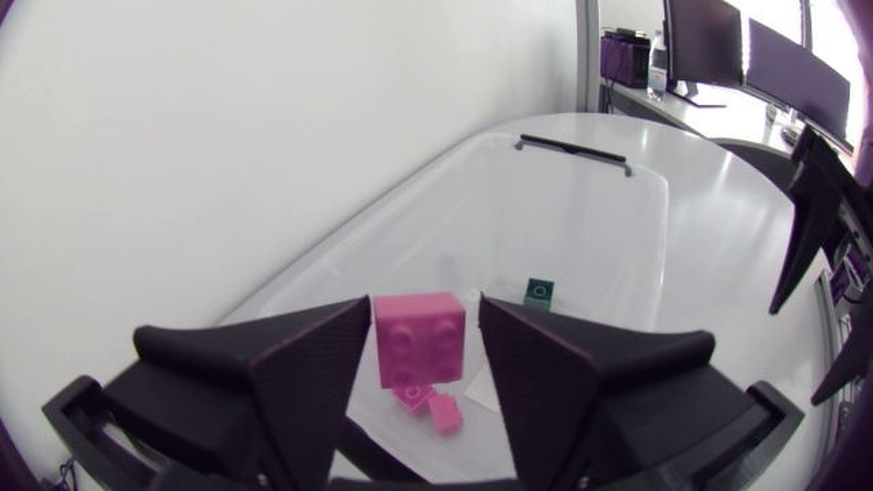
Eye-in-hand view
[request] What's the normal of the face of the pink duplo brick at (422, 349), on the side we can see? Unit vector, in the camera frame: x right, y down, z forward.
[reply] x=0.14, y=0.14, z=-0.98
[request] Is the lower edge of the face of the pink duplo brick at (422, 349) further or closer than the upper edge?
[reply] further
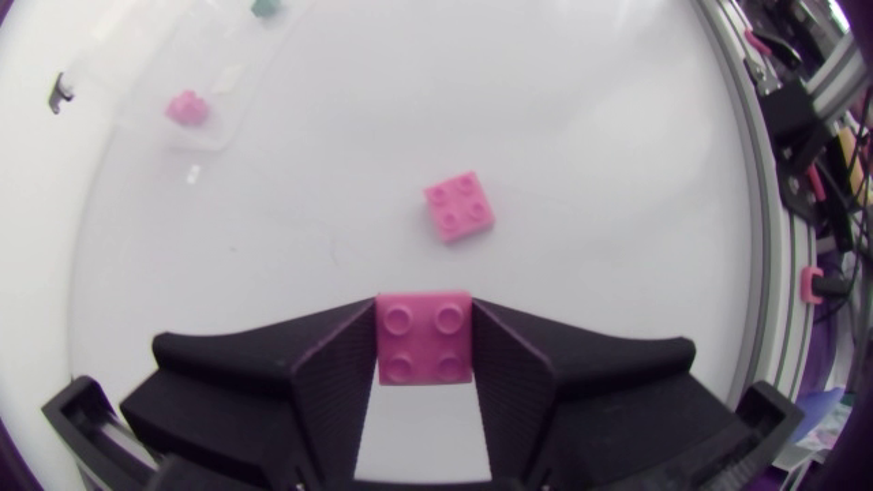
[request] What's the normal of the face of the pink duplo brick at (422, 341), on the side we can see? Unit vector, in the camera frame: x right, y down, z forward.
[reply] x=0.00, y=-0.04, z=-1.00
